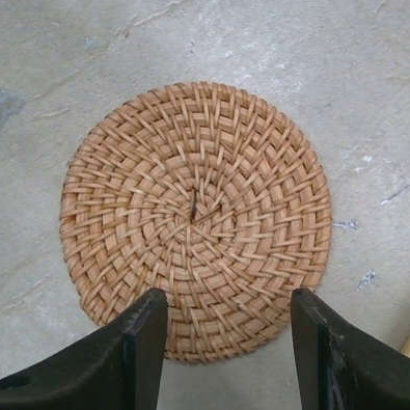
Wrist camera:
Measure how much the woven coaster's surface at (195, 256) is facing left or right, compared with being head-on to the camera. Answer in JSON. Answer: {"direction": "left", "degrees": 6}
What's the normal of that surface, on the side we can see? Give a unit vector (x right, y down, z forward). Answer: (-0.08, -0.12, -0.99)
